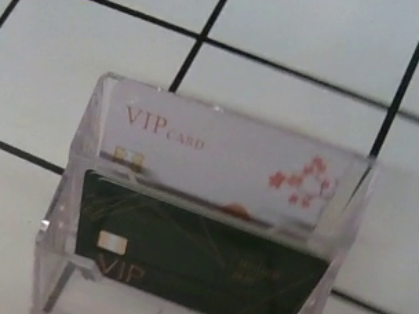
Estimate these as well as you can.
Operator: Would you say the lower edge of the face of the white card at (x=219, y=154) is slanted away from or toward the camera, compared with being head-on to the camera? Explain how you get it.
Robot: Normal (right, down, forward): x=-0.23, y=0.48, z=-0.85
Result: Away.
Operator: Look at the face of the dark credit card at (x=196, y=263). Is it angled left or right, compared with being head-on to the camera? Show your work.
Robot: Normal (right, down, forward): x=-0.23, y=0.49, z=-0.84
Result: Left.
